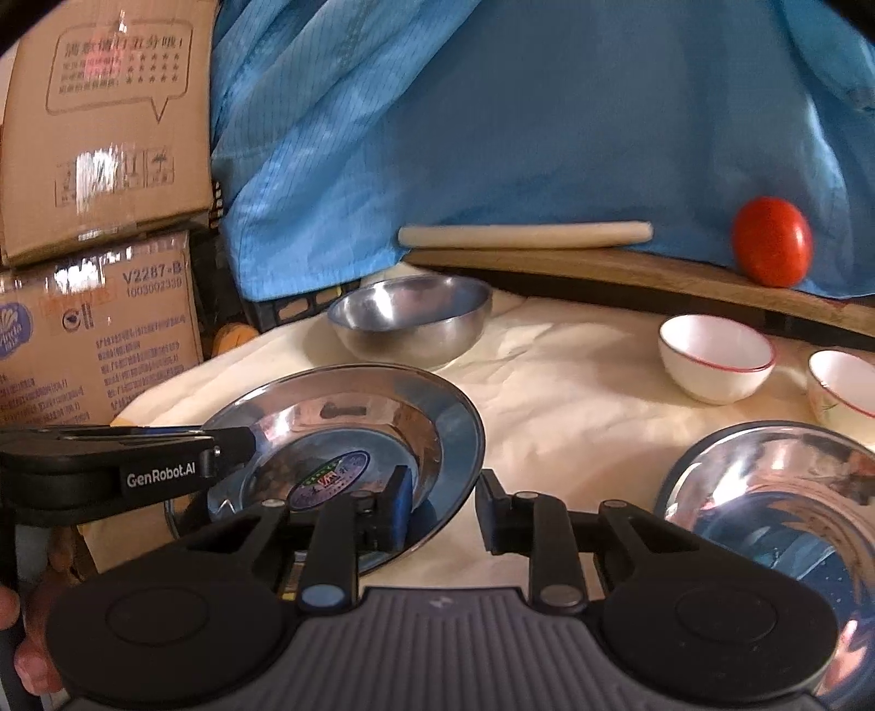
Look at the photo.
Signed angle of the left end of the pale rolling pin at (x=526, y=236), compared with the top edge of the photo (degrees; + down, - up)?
1

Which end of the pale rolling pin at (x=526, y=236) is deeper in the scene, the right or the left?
the left end

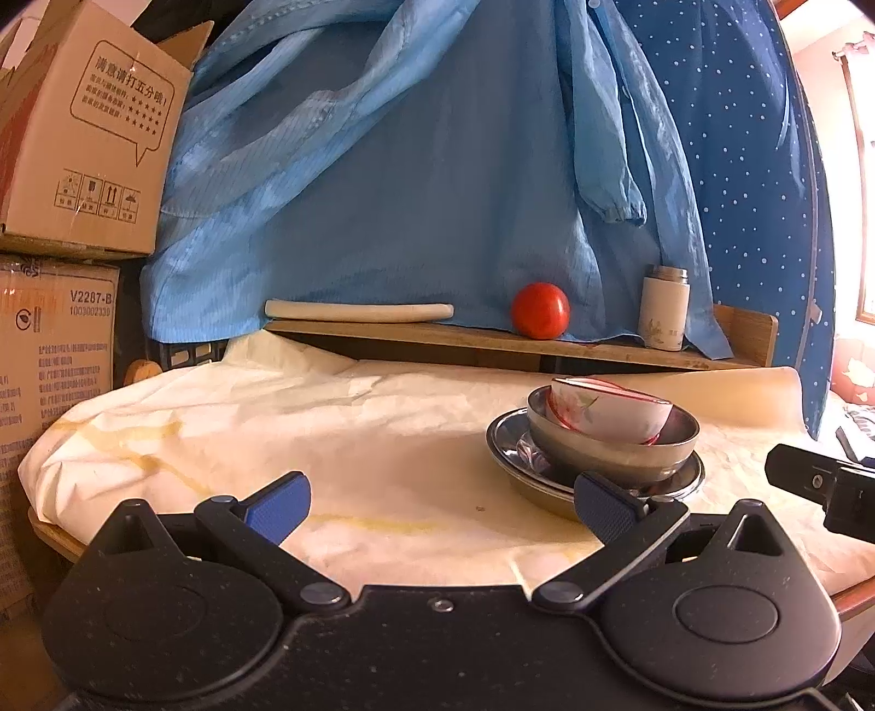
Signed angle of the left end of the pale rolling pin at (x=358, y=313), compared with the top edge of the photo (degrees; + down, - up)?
-1

